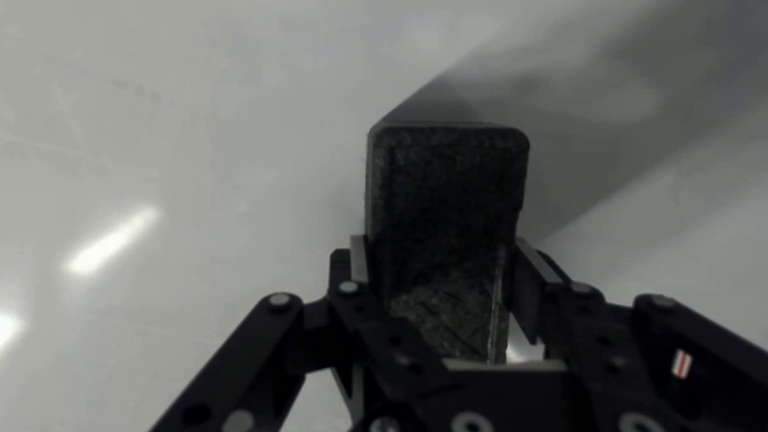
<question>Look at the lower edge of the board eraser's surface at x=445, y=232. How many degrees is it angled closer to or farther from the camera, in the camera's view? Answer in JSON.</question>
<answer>{"direction": "farther", "degrees": 19}</answer>
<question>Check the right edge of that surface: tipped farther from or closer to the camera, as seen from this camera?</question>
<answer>farther</answer>
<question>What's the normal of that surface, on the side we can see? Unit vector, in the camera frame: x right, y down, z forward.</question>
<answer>[0.14, 0.27, -0.95]</answer>
